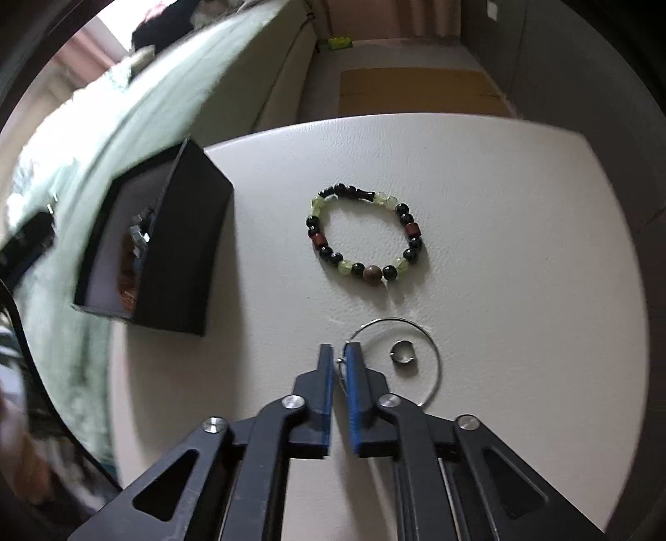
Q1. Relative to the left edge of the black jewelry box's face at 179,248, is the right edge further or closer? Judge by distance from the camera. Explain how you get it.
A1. Normal (right, down, forward): (0.98, -0.01, -0.22)
Result: further

